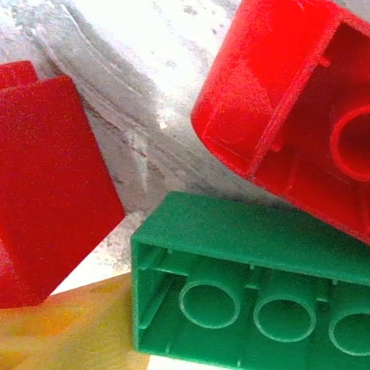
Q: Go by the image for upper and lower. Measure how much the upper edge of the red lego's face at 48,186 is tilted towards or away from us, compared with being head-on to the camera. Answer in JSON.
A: {"direction": "away", "degrees": 5}
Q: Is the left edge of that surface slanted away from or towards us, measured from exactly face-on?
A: towards
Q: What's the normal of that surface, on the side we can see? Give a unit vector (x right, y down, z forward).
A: x=0.88, y=-0.07, z=-0.47
